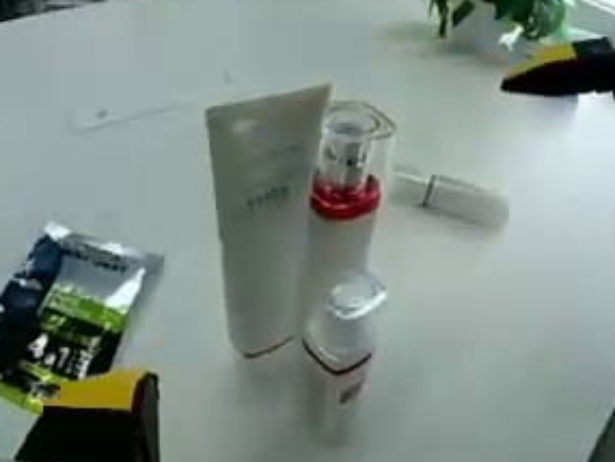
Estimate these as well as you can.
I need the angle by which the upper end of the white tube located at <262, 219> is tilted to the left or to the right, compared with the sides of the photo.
To the right by 1 degree.

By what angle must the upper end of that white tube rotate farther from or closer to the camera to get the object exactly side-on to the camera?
Turn it farther from the camera by 41 degrees.

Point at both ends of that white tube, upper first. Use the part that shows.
<268, 80> and <266, 357>

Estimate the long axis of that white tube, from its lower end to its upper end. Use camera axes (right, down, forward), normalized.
[0.07, -0.78, -0.62]

